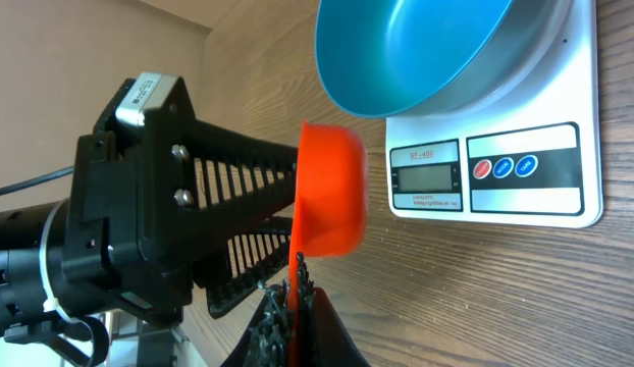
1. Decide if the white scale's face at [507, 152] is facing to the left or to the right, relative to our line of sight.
to the left
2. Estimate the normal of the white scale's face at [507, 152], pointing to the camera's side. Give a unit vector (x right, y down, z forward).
(-0.79, 0.02, -0.61)
